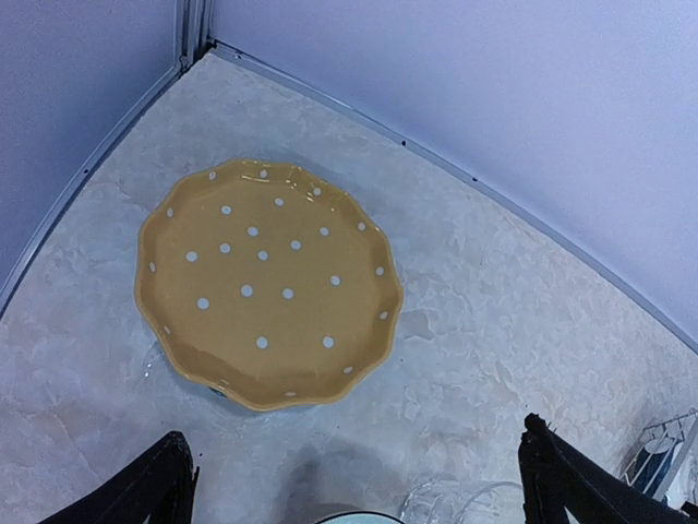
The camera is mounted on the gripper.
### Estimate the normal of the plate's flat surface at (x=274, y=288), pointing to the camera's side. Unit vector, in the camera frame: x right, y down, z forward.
x=0.39, y=-0.43, z=-0.81

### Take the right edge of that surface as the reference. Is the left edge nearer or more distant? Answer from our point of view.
Nearer.

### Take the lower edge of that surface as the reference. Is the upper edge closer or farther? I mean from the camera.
Farther.

